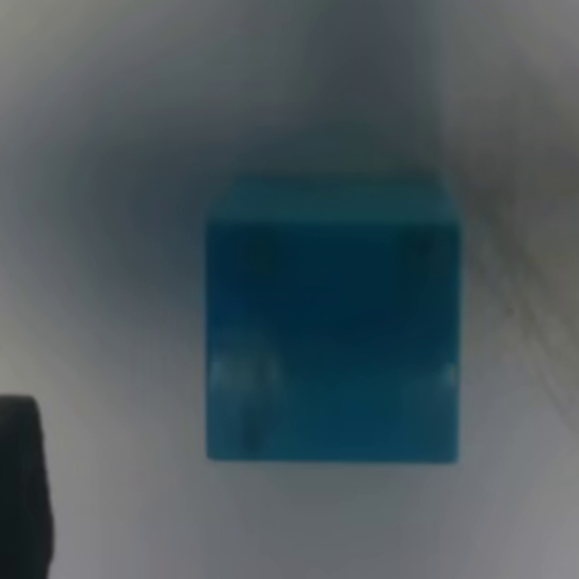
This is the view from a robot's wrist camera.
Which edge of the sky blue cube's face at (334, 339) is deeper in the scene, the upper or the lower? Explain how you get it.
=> Normal (right, down, forward): [-0.07, 0.24, -0.97]
Result: Lower
